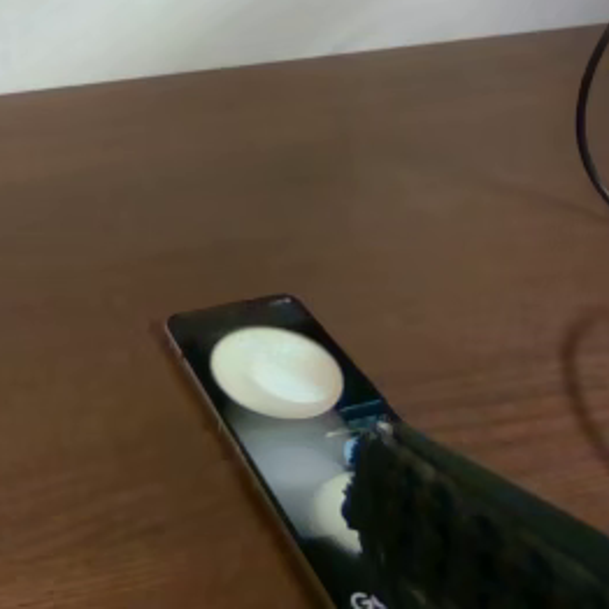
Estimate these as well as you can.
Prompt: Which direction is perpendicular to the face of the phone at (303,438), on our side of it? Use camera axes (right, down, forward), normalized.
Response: (0.17, -0.76, -0.62)

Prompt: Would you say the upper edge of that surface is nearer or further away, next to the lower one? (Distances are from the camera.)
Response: Further away.

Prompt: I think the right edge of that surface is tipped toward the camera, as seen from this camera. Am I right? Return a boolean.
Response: False

